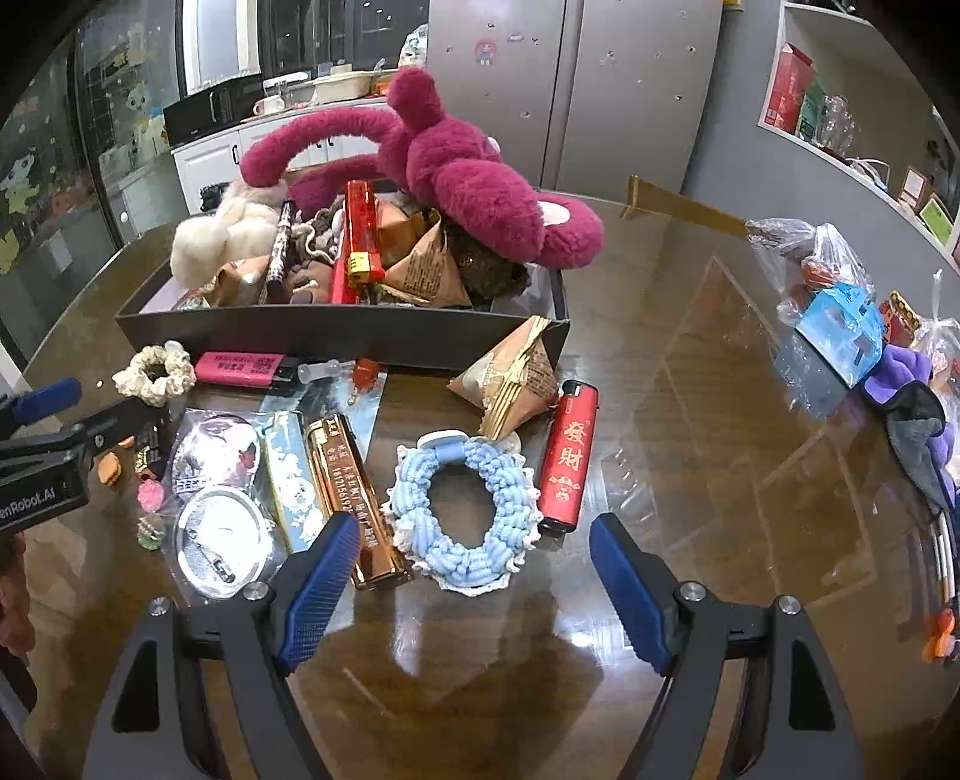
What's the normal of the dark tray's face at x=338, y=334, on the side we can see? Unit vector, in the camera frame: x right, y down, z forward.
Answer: [-0.06, 0.74, -0.67]
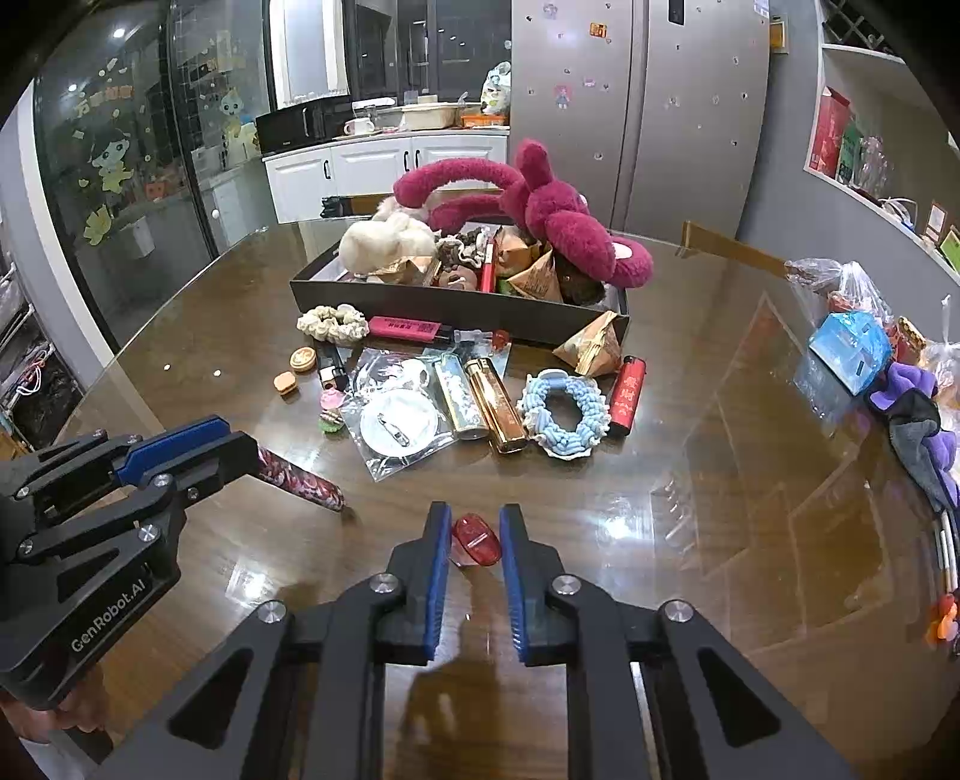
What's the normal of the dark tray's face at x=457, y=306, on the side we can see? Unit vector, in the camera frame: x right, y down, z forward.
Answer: [-0.23, 0.68, -0.70]
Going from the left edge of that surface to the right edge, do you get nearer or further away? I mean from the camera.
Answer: Nearer.
